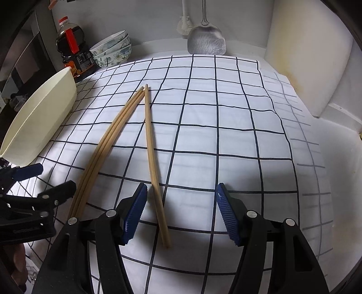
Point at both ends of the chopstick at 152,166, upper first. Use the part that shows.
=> 145,84 and 167,248
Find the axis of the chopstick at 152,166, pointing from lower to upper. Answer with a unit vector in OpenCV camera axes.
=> [-0.21, -0.80, 0.56]
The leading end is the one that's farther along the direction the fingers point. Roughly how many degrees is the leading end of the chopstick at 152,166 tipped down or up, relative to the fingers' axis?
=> up by 43°
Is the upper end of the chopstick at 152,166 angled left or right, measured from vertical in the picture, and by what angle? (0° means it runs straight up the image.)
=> left by 8°
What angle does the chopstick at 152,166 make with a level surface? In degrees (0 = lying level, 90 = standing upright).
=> 0°
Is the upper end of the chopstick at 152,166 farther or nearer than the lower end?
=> farther
